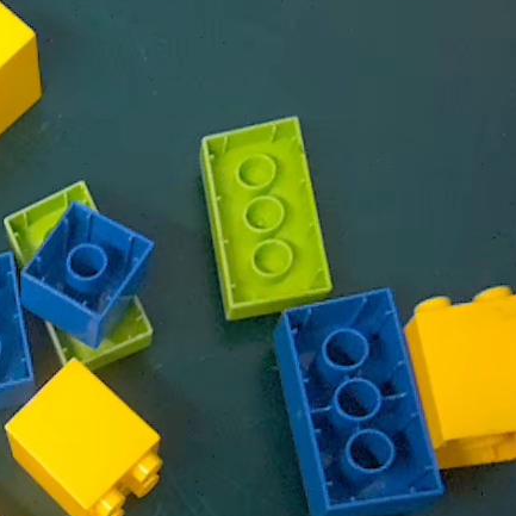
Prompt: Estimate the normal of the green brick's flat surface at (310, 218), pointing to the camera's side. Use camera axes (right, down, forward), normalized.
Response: (0.09, -0.51, -0.85)

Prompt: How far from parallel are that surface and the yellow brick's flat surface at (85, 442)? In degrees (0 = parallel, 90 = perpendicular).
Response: 6°

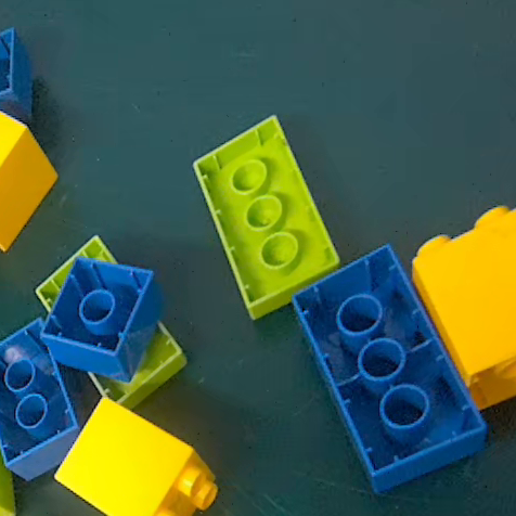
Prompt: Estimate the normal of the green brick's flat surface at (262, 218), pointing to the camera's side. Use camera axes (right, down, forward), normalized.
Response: (-0.20, -0.51, -0.84)

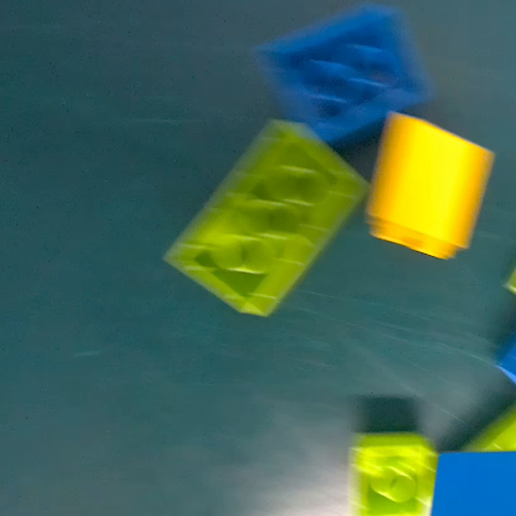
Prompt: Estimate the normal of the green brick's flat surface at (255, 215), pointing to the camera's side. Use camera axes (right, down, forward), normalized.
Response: (-0.18, -0.04, -0.98)

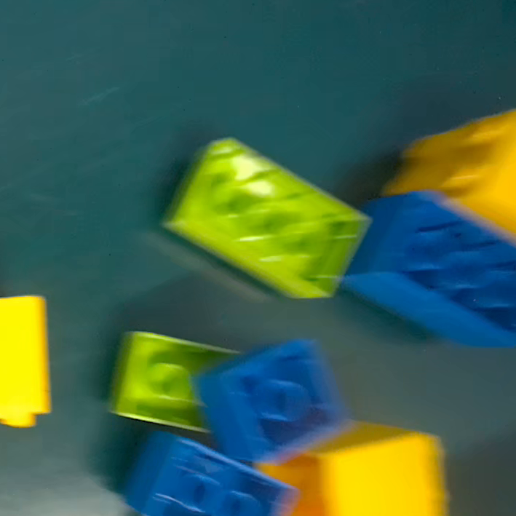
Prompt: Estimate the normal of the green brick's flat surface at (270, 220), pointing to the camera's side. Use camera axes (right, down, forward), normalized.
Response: (0.63, -0.02, -0.78)

